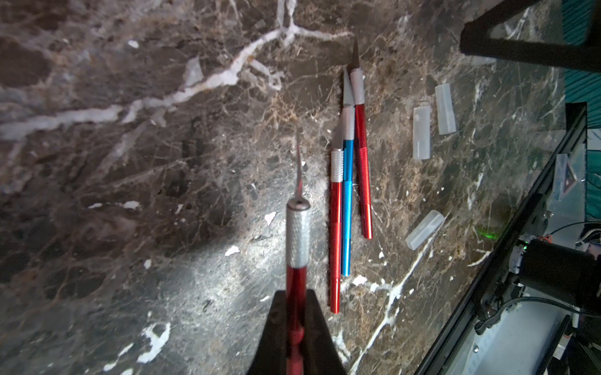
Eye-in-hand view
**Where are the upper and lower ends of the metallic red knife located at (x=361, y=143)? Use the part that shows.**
(x=354, y=36) and (x=368, y=238)

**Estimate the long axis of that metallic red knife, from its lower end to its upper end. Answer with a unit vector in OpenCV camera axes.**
[-0.14, -0.96, -0.26]

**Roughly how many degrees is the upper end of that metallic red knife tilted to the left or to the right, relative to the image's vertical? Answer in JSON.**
{"direction": "left", "degrees": 4}

